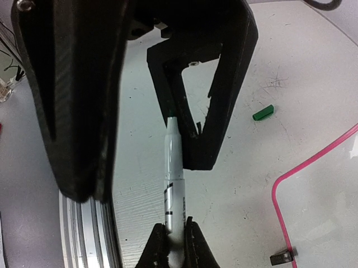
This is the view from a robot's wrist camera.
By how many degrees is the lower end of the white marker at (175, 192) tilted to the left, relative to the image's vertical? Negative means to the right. -1
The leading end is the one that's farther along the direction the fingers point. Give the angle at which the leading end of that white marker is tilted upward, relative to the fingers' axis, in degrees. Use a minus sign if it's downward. 49
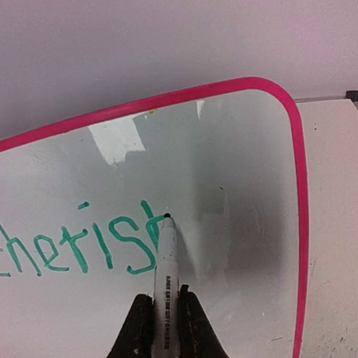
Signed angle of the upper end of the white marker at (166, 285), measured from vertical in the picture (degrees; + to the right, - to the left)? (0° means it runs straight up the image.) 2
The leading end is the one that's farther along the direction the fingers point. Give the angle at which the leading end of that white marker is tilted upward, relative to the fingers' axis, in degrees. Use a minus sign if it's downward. -8
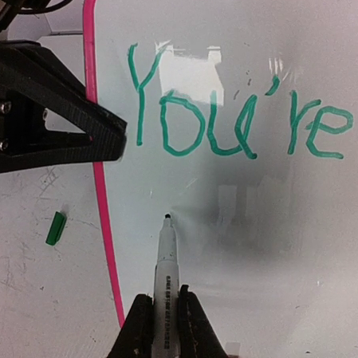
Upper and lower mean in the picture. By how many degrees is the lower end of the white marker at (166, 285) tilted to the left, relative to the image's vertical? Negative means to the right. 1
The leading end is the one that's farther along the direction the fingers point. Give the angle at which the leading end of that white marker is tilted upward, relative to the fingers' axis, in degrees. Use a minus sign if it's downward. -2
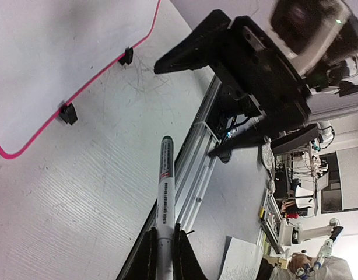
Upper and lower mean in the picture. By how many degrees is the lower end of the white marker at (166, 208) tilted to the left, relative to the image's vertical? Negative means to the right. 2
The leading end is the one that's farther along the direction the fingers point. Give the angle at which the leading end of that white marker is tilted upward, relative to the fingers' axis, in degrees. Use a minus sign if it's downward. 7
